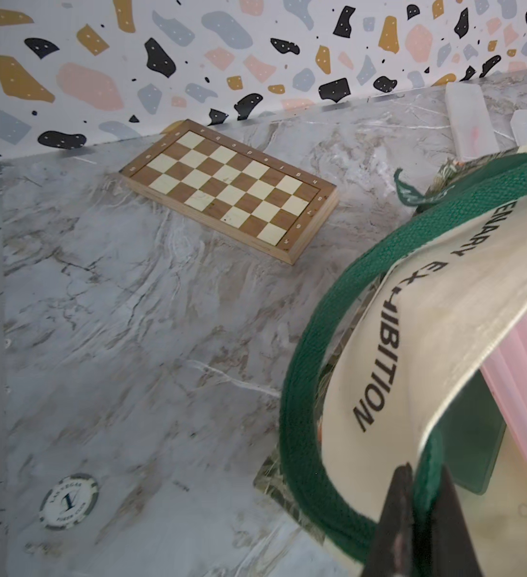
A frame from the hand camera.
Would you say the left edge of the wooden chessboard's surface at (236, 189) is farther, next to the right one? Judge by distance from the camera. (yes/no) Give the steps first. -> Normal (right, down, forward): [-0.25, -0.49, -0.84]
Result: yes
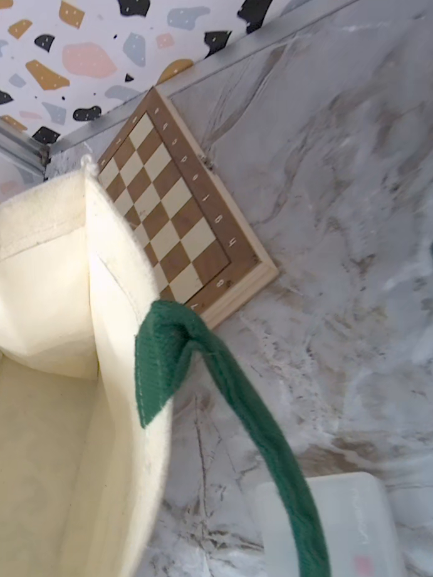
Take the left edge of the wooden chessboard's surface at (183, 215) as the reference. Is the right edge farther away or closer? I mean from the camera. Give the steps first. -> Normal (right, down, forward): [-0.54, -0.31, -0.78]
Result: closer
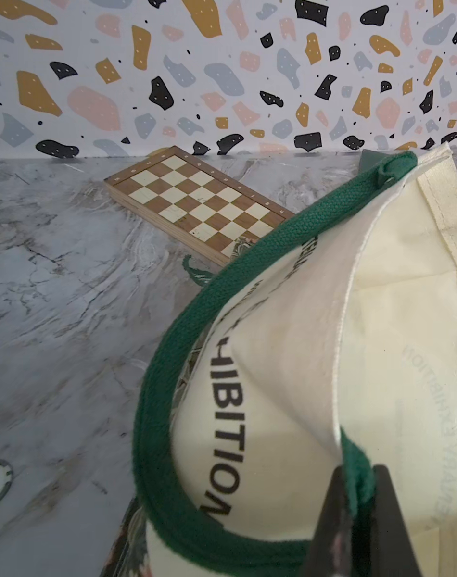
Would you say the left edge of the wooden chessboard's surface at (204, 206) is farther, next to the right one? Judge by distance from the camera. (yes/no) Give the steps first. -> Normal (right, down, forward): [-0.10, -0.60, -0.79]
Result: yes
